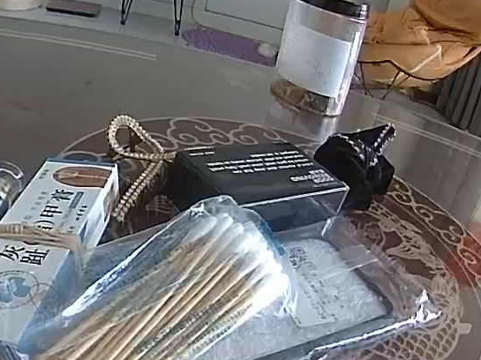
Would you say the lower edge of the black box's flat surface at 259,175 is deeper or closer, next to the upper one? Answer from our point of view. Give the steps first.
Normal (right, down, forward): x=0.31, y=-0.84, z=-0.46
Result: closer
